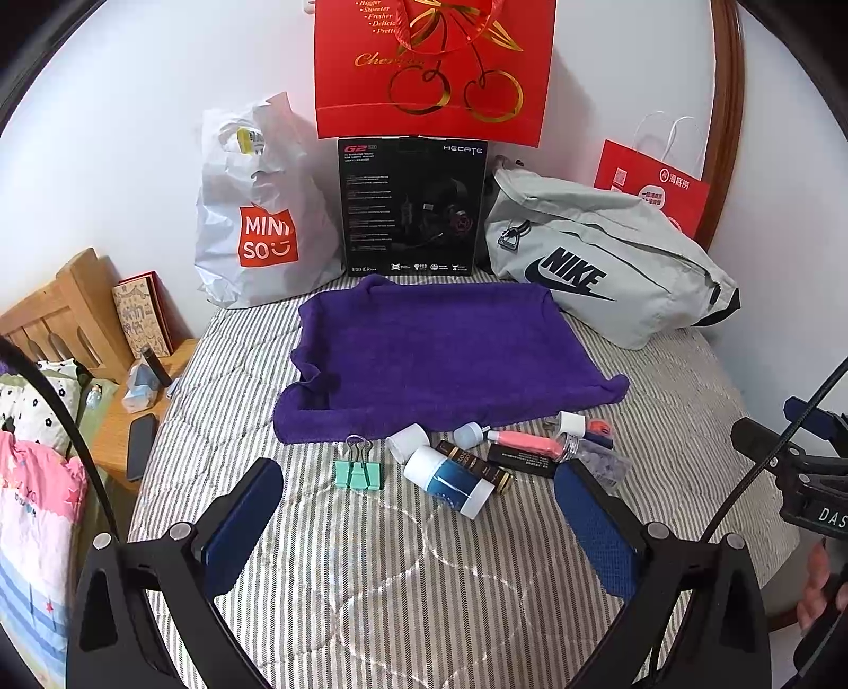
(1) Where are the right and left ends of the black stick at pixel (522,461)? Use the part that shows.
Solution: (556,470) and (487,452)
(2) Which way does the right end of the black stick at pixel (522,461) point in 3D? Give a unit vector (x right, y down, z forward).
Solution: [0.95, 0.25, -0.19]
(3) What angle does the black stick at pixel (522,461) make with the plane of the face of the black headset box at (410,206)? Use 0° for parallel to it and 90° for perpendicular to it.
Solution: 22 degrees
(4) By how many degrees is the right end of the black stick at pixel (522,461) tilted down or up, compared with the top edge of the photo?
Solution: down by 15 degrees
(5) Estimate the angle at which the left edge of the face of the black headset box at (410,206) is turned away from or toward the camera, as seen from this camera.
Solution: toward the camera by 2 degrees
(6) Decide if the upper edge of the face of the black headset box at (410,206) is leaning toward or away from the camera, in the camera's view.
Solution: toward the camera
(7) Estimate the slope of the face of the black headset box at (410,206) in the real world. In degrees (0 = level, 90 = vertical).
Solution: 89 degrees
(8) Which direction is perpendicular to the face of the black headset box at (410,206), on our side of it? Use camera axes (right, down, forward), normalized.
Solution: [0.07, 0.69, -0.72]
